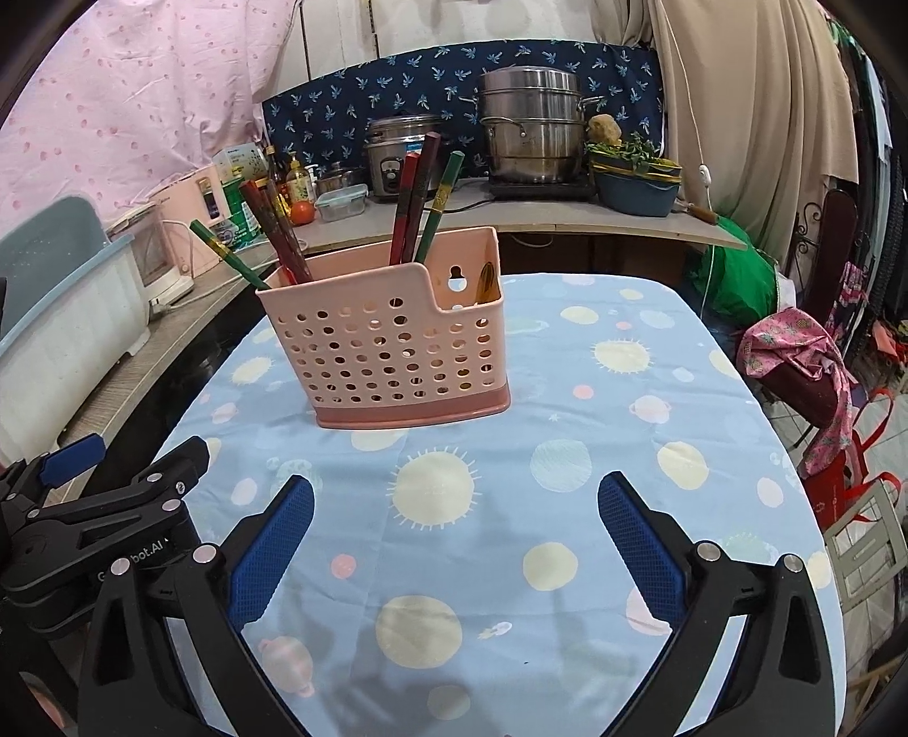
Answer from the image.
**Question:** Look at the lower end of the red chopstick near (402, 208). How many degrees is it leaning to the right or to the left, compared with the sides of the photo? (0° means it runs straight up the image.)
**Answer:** 9° left

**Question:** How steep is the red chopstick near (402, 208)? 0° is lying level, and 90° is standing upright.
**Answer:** 64°

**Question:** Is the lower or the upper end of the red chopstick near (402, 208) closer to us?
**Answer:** upper

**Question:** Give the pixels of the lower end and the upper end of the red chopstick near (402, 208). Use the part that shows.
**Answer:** (394, 265) and (412, 151)

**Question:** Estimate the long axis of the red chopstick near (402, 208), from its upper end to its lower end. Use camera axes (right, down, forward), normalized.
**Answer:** [-0.21, 0.55, 0.81]

